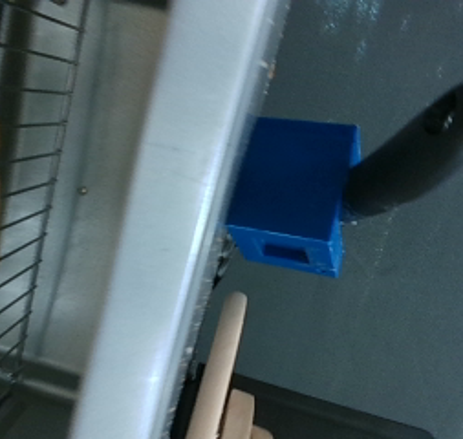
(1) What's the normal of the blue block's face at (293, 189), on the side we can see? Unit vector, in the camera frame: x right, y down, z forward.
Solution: x=-0.22, y=-0.38, z=-0.90
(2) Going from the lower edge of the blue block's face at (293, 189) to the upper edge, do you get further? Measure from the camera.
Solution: Yes
